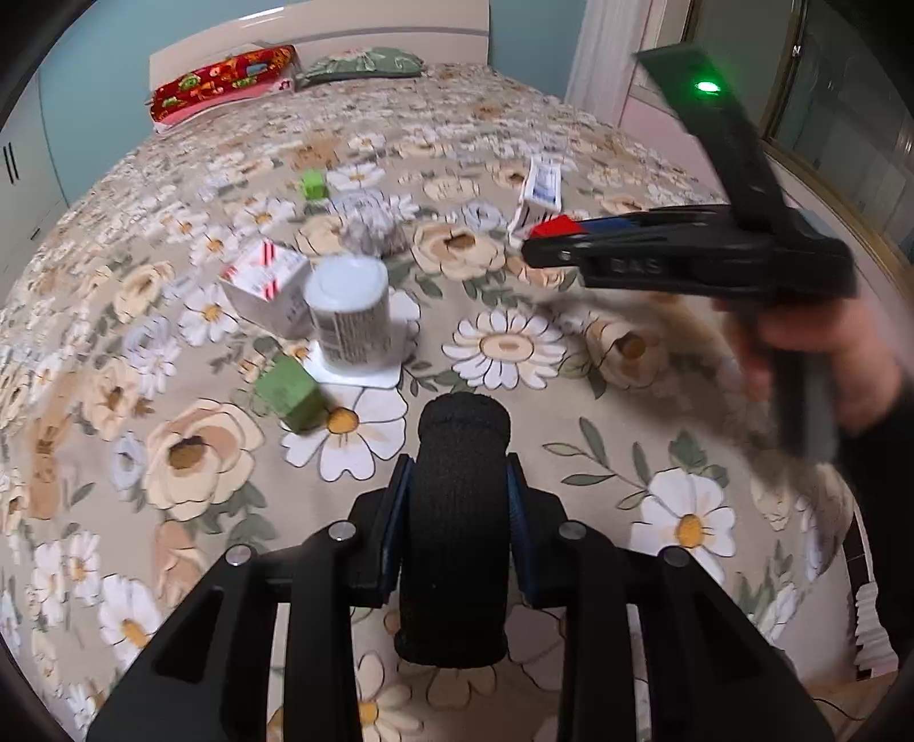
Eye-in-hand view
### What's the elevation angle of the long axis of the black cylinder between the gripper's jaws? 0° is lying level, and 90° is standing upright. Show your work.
Ends: lower column 450, row 667; upper column 461, row 392
Axis, upper to lower (right, down, forward): x=-0.04, y=0.81, z=-0.59
Up: x=0.07, y=-0.58, z=-0.81
Result: 0 degrees

